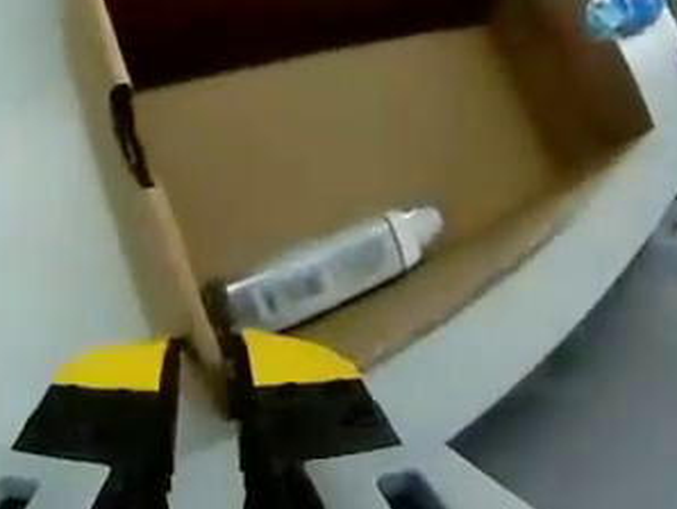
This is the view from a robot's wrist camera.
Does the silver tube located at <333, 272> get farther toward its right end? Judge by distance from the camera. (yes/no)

Yes

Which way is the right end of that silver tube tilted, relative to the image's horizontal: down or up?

Up

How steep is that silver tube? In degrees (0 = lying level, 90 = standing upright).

1 deg

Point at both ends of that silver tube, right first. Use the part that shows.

<441, 216> and <222, 320>

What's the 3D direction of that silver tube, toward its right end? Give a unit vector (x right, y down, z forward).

x=0.79, y=-0.36, z=0.51

